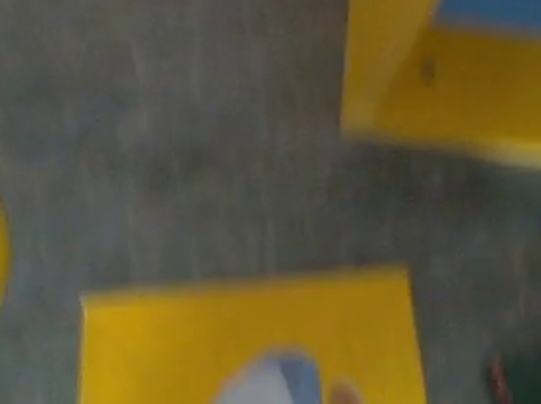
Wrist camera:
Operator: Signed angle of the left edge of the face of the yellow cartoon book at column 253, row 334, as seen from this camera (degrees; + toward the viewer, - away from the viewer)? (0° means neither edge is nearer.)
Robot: 1
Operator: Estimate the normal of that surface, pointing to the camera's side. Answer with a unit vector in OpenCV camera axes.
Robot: (0.04, -0.22, -0.97)
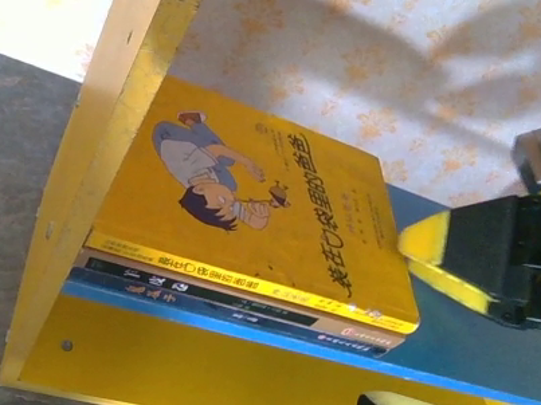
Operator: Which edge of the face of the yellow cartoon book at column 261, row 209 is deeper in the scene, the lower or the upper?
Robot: upper
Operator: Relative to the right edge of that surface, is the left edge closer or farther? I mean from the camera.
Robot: closer
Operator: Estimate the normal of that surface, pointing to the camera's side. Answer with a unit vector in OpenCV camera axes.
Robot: (0.53, -0.58, -0.63)
